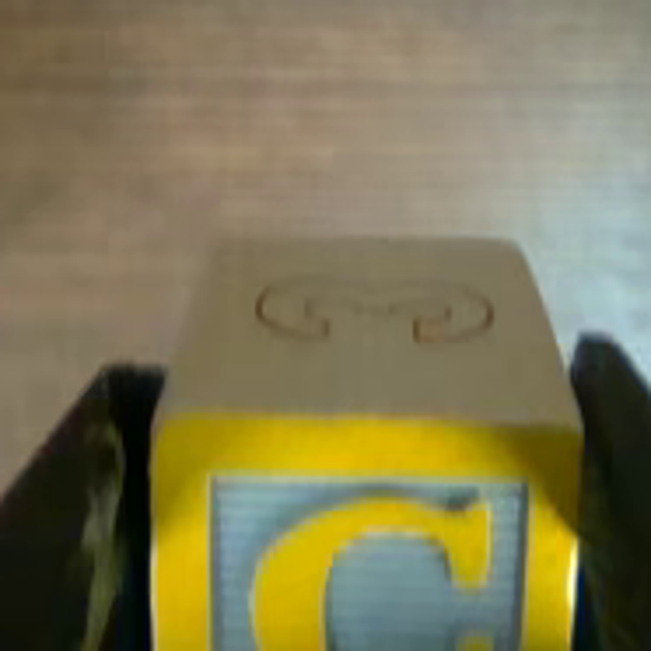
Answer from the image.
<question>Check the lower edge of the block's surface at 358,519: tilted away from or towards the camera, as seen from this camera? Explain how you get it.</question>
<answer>Normal (right, down, forward): (-0.01, 0.49, -0.87)
Result: Away</answer>
